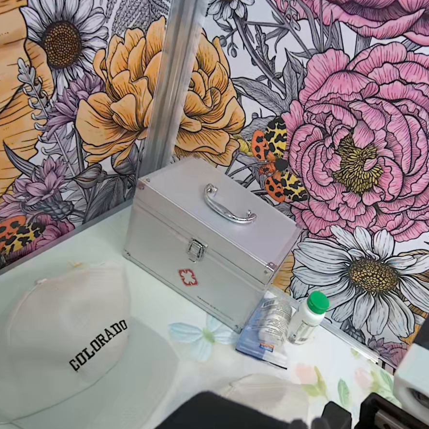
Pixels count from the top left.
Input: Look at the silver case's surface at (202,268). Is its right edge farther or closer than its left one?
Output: Closer.
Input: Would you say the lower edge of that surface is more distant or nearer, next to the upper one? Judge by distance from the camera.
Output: More distant.
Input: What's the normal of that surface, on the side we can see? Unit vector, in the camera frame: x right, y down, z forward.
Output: [-0.50, 0.38, -0.77]
